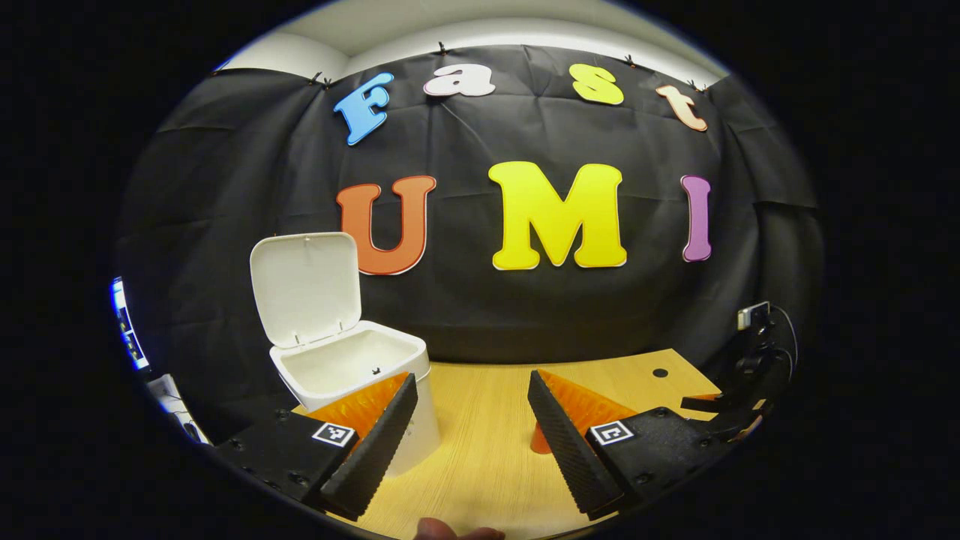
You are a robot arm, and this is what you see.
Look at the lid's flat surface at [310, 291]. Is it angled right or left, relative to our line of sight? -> Right
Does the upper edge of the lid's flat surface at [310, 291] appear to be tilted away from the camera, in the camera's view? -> No
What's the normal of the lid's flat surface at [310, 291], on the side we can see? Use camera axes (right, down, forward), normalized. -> (0.90, 0.12, -0.43)
